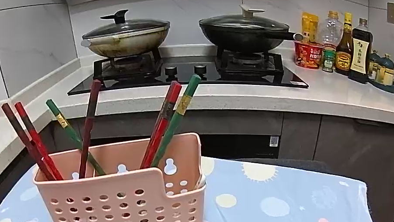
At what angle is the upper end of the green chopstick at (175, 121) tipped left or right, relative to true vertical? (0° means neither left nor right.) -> Right by 28 degrees.
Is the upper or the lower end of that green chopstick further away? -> Lower.
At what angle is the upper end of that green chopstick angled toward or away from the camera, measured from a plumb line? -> Away by 4 degrees.
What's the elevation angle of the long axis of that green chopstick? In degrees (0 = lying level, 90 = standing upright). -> 62 degrees.
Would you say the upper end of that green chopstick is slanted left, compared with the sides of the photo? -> Nope.
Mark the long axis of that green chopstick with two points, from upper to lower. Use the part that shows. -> (198, 75) and (153, 168)
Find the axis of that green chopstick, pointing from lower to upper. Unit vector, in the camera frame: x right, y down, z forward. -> (0.44, -0.86, -0.25)
